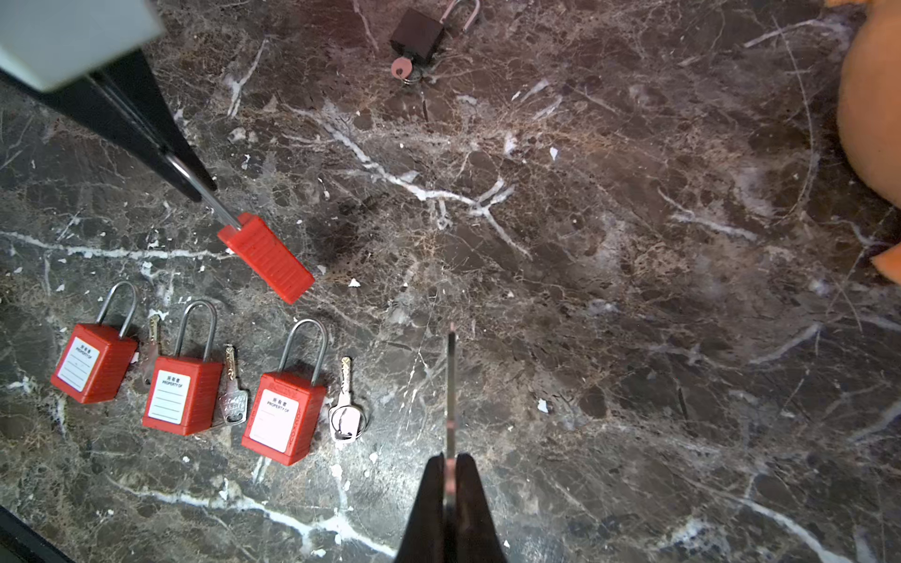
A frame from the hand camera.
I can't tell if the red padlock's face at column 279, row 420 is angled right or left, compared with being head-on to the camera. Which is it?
Left.
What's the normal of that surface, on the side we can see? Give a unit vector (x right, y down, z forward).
(-0.15, -0.16, -0.98)
